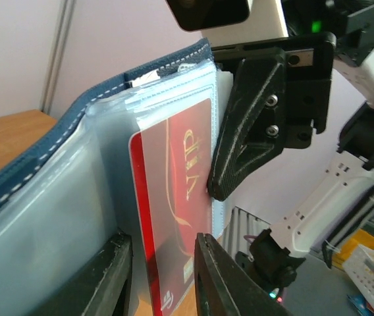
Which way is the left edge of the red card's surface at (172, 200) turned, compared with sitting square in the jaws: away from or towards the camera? towards
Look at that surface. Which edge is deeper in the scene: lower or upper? lower
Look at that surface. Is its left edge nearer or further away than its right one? nearer
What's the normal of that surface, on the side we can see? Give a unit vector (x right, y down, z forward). [0.87, 0.16, -0.46]
